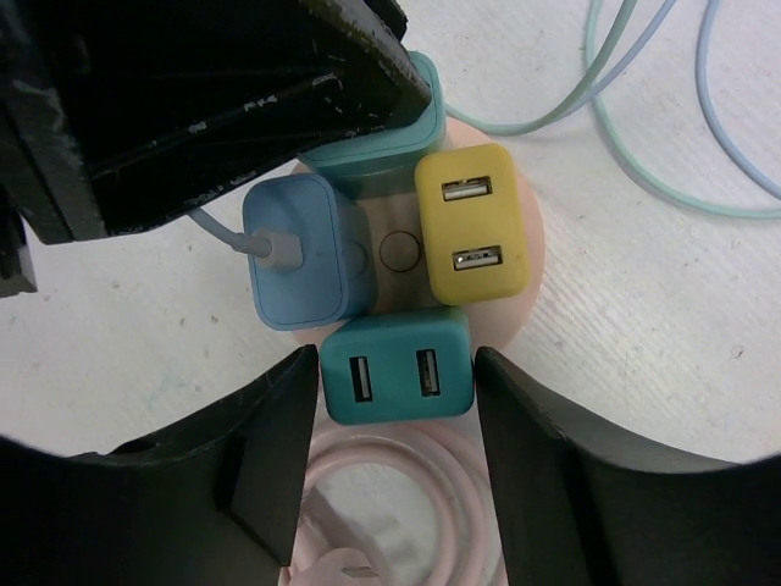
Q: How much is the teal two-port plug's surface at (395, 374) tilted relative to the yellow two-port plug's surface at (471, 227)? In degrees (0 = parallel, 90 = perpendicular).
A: 4 degrees
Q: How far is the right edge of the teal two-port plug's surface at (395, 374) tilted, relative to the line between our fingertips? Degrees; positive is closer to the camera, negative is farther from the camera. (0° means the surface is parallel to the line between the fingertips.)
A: 4
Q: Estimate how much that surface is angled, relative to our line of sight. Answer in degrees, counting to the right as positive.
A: -5
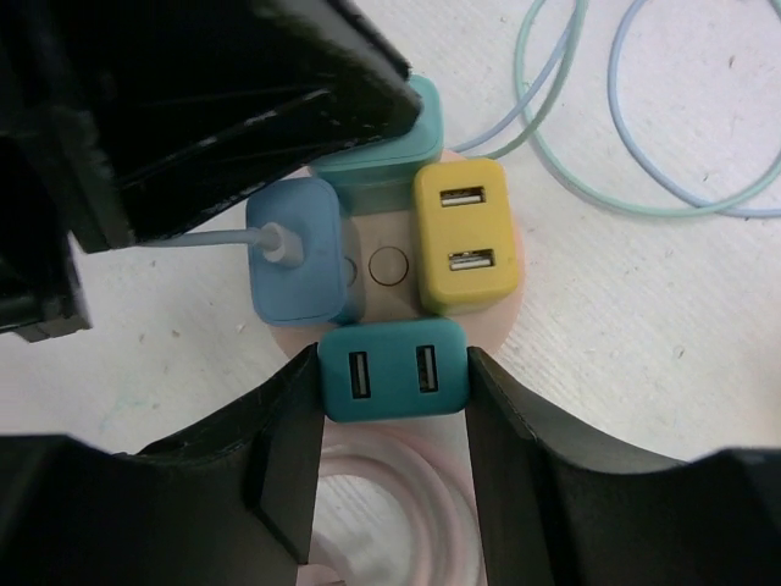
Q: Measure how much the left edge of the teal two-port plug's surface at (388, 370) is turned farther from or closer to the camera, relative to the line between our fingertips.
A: 1 degree farther
